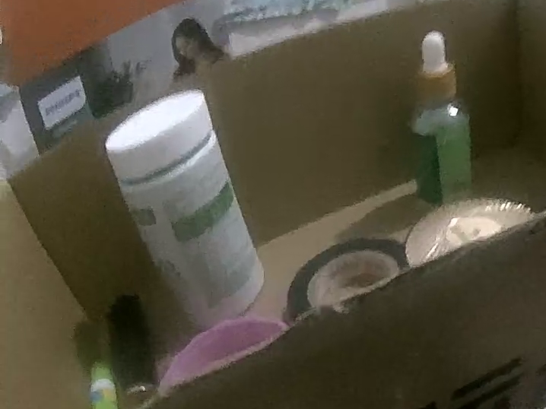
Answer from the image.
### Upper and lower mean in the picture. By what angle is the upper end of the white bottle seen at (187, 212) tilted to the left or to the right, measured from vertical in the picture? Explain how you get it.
Ends: upper (155, 101); lower (229, 319)
Result: 19° to the left

